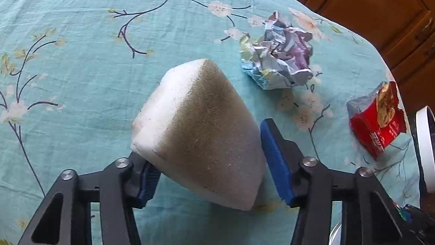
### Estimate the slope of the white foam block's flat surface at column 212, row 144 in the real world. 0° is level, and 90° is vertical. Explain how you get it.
Normal (right, down, forward): x=0.73, y=0.01, z=-0.68
Up: x=0.30, y=-0.31, z=-0.90
Result: 34 degrees

